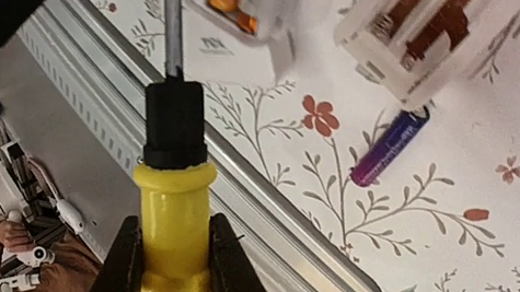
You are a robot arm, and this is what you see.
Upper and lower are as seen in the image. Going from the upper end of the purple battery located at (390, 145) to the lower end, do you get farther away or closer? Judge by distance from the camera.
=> farther away
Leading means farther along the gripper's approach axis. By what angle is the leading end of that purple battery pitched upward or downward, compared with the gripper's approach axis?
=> down by 75 deg
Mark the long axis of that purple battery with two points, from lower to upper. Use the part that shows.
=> (355, 183) and (423, 105)
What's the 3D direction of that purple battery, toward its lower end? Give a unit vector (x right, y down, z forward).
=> x=-0.31, y=0.56, z=0.77
